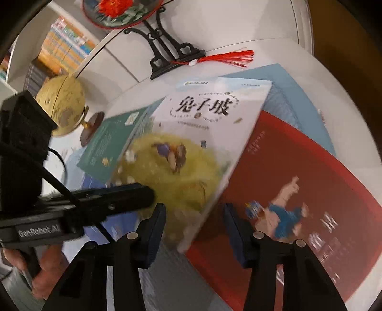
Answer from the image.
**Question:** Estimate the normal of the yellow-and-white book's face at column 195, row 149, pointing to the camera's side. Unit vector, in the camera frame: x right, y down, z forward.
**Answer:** (-0.44, -0.47, -0.77)

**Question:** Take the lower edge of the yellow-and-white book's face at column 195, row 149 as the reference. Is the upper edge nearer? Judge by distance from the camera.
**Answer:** No

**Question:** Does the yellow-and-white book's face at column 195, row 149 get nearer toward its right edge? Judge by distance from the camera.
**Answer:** Yes

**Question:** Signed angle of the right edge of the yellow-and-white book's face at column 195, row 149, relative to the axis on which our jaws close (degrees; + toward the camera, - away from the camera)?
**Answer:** 26

